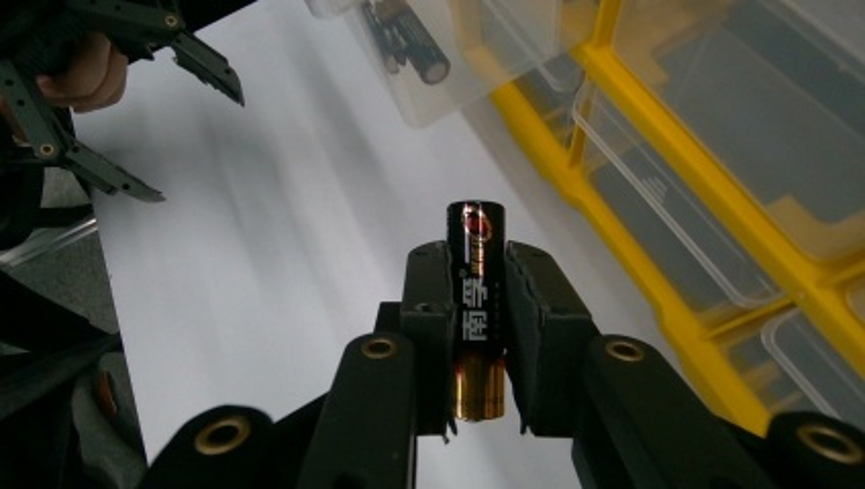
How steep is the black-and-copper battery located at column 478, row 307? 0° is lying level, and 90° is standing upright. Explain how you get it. Ends: upper column 477, row 201; lower column 480, row 420
Axis, lower to upper (right, down, forward): x=0.01, y=-0.97, z=0.23
Up: x=-0.16, y=-0.36, z=-0.92
Result: 8 degrees
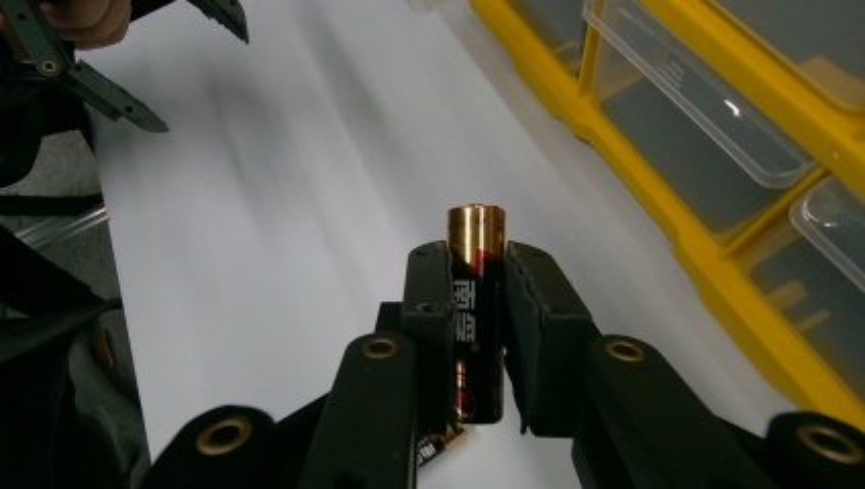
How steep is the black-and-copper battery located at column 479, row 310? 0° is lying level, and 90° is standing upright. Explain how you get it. Ends: lower column 483, row 423; upper column 475, row 204
Axis, upper to lower (right, down, forward): x=0.03, y=0.99, z=-0.11
Up: x=-0.17, y=-0.38, z=-0.91
Result: 17 degrees
